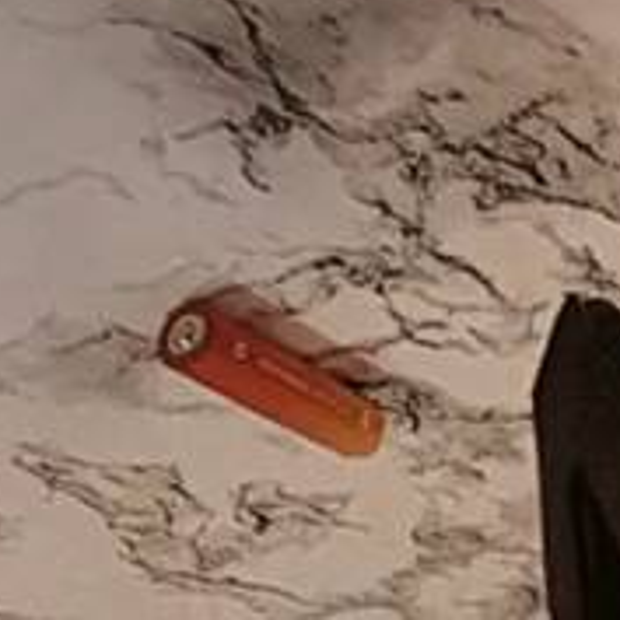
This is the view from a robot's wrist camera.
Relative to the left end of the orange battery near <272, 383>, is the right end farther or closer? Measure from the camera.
Farther.
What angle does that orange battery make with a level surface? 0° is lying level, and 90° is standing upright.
2°.
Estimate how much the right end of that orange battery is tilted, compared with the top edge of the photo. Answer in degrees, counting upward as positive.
-29
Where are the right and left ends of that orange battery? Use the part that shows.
<381, 441> and <165, 322>
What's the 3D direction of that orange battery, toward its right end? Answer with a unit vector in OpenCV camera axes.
(0.60, 0.39, 0.70)
